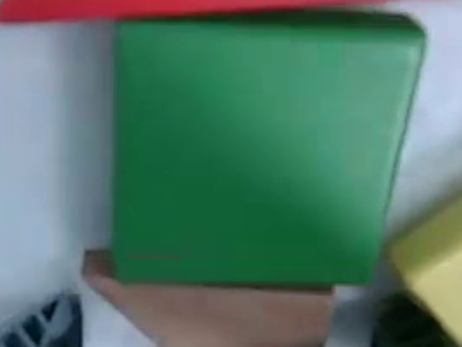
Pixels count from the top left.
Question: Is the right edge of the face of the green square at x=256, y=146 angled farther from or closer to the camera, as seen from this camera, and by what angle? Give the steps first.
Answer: Normal (right, down, forward): [0.07, 0.47, -0.88]
Result: 6° farther.

